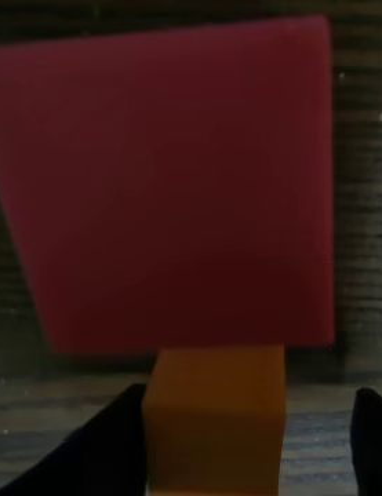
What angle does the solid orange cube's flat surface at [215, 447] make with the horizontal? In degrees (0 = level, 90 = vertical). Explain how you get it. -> Normal (right, down, forward): [-0.17, 0.30, -0.94]
Up: [-0.16, 0.42, -0.89]
Result: 7 degrees
